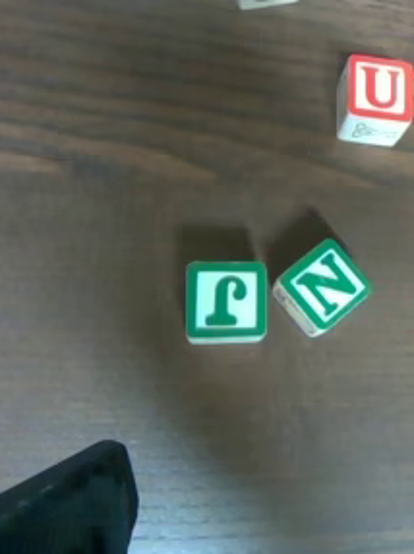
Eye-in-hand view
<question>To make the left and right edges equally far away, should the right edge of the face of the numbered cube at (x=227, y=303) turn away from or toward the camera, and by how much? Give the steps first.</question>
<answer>Normal (right, down, forward): [-0.03, -0.17, -0.99]
Result: 0 degrees</answer>
